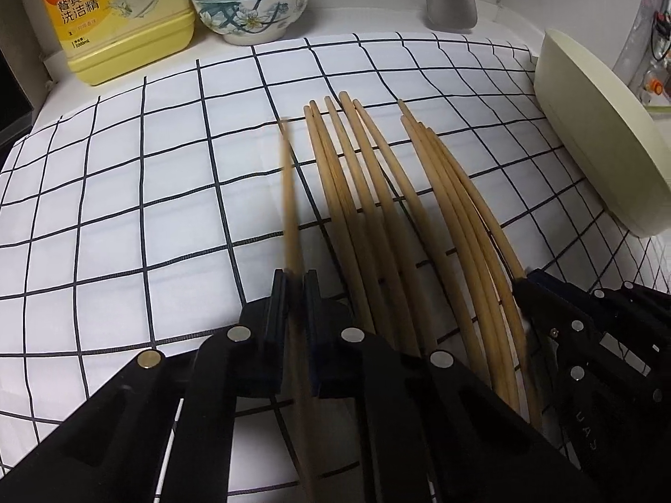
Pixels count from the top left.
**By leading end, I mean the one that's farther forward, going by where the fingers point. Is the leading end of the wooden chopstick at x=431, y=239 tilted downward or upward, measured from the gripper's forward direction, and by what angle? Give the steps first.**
Ends: upper x=355, y=99; lower x=484, y=386
Axis, lower to upper (right, down, forward): (-0.30, -0.89, 0.34)
Fingers: (-0.14, -0.41, 0.90)
Result: Upward by 43 degrees.

